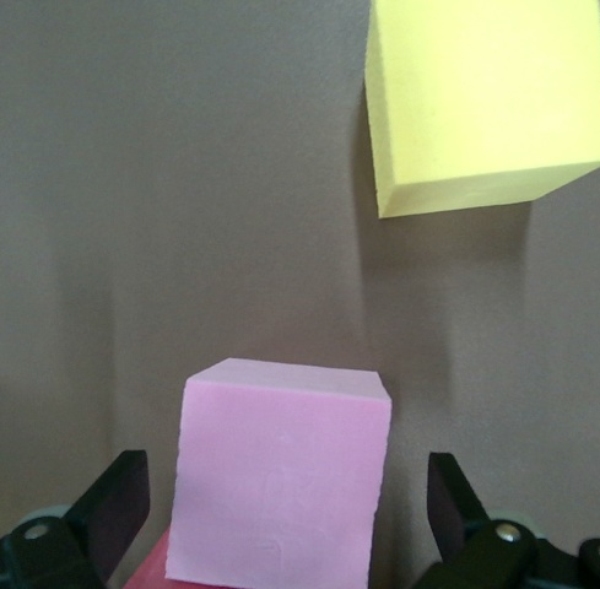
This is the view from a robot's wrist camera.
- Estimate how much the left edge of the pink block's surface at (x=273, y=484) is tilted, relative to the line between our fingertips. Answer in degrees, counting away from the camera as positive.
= 2
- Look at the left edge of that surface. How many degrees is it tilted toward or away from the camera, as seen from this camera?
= 7 degrees away
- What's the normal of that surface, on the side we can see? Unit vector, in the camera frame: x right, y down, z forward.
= [-0.07, -0.01, -1.00]
